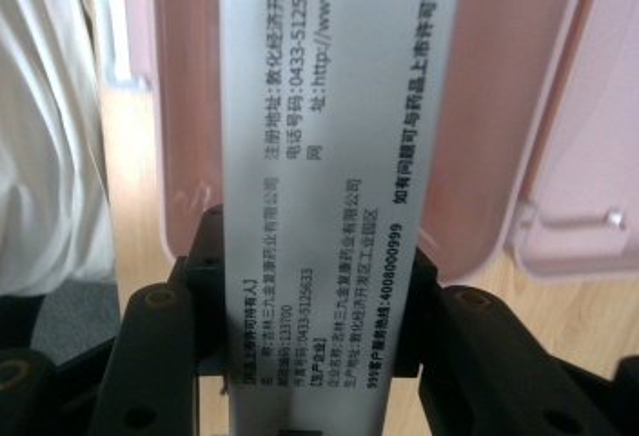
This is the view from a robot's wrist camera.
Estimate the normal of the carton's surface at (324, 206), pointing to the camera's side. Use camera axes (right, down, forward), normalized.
x=0.10, y=0.37, z=-0.92
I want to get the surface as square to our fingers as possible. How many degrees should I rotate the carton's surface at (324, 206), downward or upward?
Turn it upward by 4 degrees.
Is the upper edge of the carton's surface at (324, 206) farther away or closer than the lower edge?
Closer.
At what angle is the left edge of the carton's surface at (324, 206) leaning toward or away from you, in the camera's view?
Toward me by 7 degrees.
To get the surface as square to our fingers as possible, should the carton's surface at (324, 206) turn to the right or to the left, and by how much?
Turn it to the right by 3 degrees.
